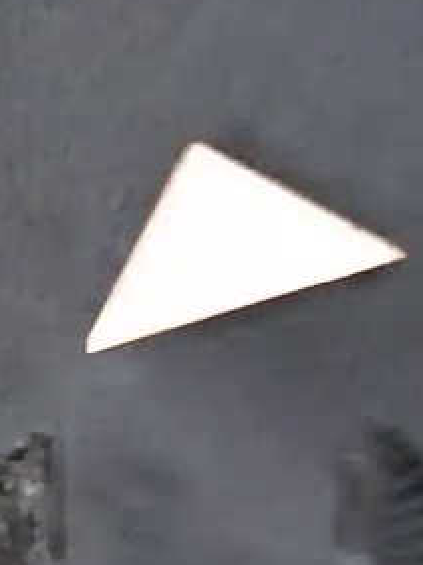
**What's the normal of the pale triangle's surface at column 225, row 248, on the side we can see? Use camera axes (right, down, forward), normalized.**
(0.13, 0.32, -0.94)

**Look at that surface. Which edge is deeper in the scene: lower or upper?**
the lower edge

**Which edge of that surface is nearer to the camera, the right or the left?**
the left edge

